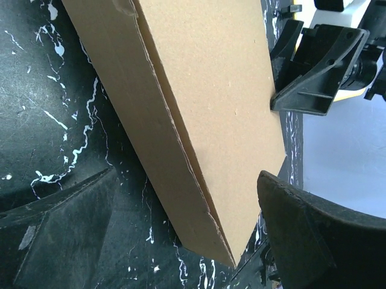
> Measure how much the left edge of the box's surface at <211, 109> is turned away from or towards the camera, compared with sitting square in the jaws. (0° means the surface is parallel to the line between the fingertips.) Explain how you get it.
Normal (right, down, forward): (0.80, 0.02, -0.60)
Line between the fingertips: (1.00, 0.00, 0.01)
Result: 53 deg towards
